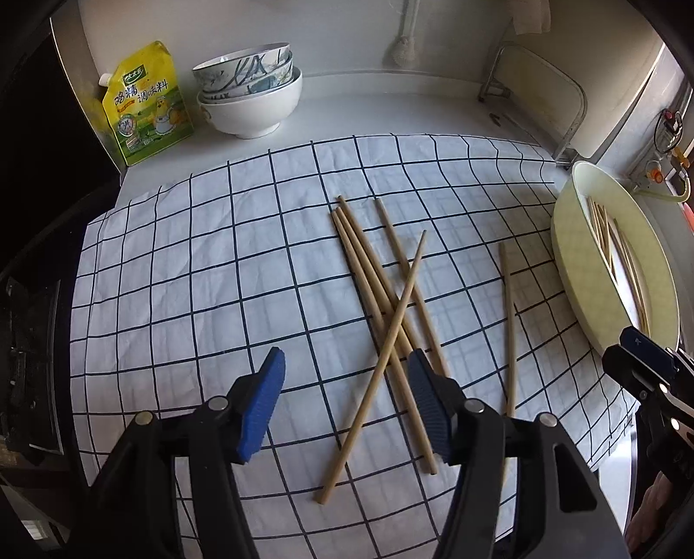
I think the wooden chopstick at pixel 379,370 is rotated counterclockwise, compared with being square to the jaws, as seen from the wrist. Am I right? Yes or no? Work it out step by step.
Ends: upper 426,230; lower 320,503
Axis, lower to upper (right, down, forward): (0.37, -0.85, 0.37)
Fingers: (-0.01, -0.24, 0.97)
Result: No.

